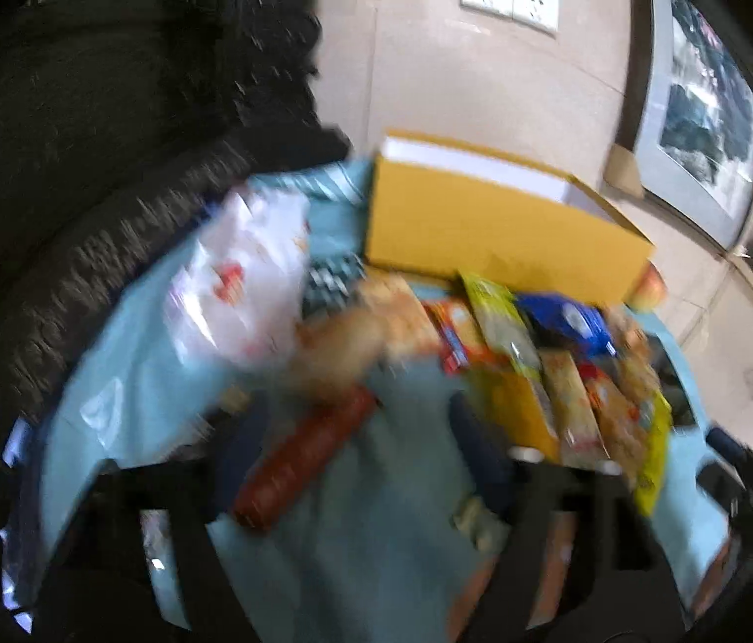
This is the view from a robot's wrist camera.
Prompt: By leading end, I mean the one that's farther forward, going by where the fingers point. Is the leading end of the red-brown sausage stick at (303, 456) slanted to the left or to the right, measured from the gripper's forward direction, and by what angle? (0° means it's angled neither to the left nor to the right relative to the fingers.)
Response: right by 41 degrees

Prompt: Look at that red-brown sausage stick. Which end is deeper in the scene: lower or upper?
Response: upper

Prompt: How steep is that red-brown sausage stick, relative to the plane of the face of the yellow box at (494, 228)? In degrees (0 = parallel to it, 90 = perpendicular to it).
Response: 63 degrees

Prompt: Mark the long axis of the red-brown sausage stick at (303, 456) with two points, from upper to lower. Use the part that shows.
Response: (365, 386) and (238, 522)

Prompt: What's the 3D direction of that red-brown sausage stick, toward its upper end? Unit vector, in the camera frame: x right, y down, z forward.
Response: (0.55, -0.57, 0.61)

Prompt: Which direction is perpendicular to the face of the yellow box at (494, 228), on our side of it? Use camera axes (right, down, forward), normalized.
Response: (-0.11, 0.70, -0.71)

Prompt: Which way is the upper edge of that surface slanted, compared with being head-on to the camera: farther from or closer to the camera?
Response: closer

